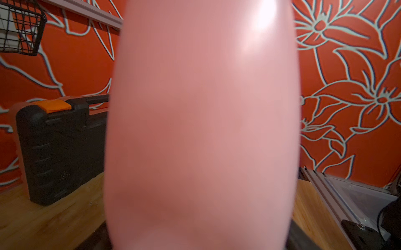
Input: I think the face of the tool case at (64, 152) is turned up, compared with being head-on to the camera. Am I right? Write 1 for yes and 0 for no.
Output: 0
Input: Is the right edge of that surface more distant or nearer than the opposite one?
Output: More distant.
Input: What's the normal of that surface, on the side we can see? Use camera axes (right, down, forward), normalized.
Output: (0.91, 0.37, -0.21)
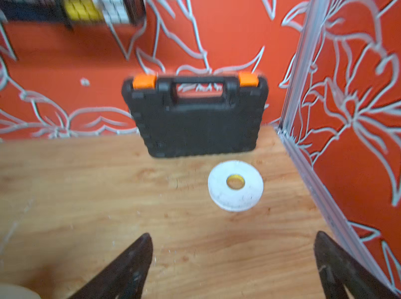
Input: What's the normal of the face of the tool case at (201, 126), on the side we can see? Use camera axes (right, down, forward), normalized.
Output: (0.02, 0.76, -0.65)
